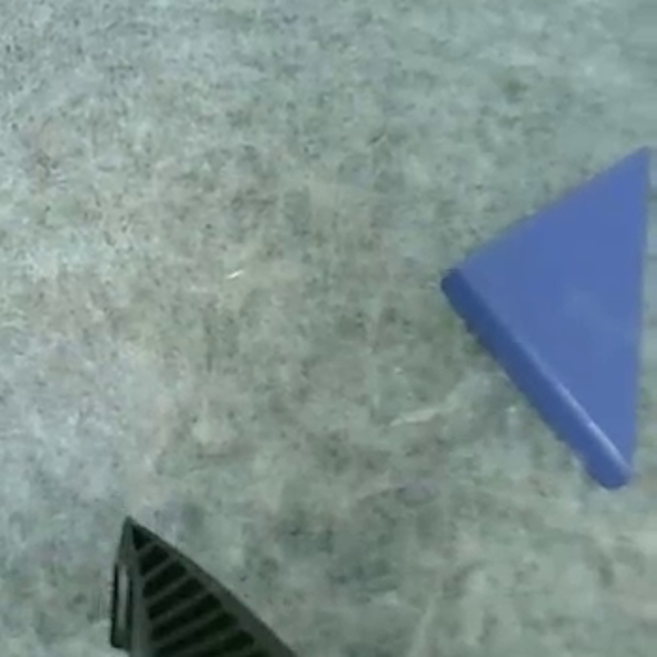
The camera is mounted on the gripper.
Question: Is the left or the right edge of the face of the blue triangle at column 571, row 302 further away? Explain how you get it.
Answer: Normal (right, down, forward): [0.25, -0.36, -0.90]
Result: the right edge

